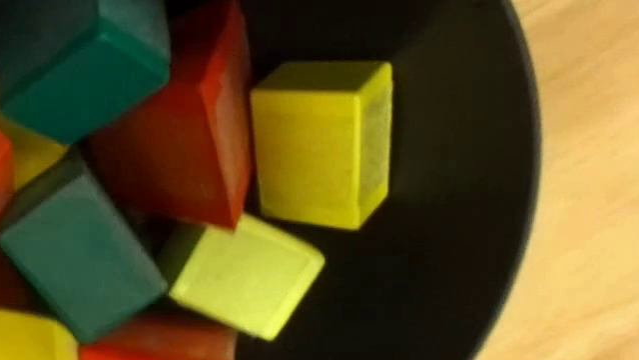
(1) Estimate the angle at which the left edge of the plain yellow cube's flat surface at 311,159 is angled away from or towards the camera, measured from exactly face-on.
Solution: away by 20°
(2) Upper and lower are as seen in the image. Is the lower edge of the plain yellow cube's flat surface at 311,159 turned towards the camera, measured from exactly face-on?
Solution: no
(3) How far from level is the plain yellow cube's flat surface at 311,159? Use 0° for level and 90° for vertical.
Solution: 42°
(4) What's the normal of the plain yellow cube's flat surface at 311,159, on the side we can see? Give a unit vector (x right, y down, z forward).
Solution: x=-0.31, y=0.43, z=-0.85
